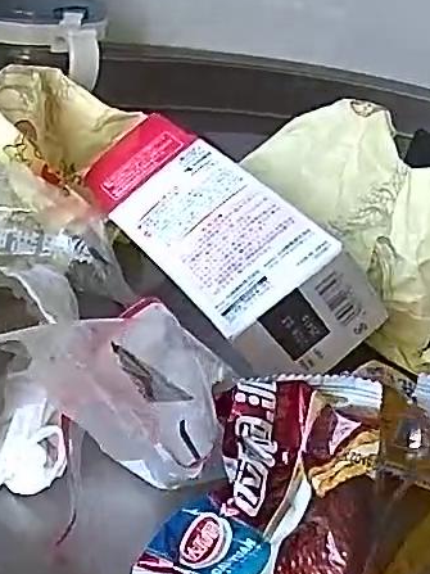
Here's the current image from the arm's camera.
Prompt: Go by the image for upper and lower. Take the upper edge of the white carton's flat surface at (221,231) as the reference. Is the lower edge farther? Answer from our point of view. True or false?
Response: False

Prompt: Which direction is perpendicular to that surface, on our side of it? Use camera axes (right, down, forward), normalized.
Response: (-0.46, -0.52, -0.72)

